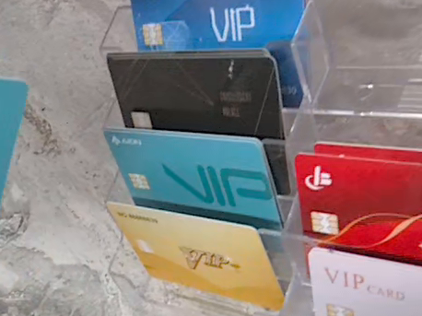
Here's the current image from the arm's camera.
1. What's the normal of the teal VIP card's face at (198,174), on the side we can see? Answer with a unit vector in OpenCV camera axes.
(-0.51, 0.58, -0.64)
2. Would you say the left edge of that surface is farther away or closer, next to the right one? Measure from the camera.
farther away
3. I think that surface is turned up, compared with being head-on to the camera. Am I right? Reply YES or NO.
NO
